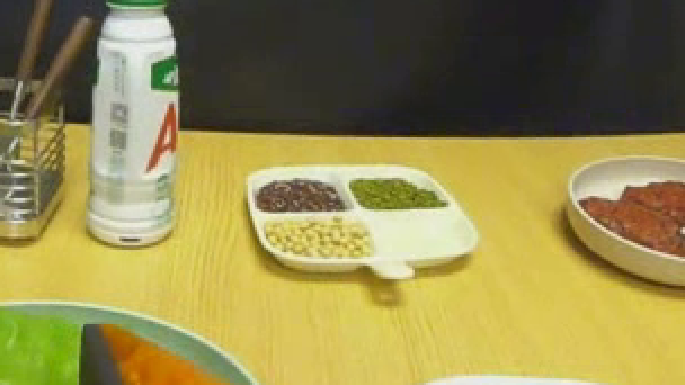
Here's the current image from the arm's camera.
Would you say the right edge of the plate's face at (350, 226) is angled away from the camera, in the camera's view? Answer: yes
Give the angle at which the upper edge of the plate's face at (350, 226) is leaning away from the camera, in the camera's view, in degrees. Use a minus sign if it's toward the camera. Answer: 62
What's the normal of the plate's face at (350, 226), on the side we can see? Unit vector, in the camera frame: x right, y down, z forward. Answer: (0.12, -0.90, -0.43)
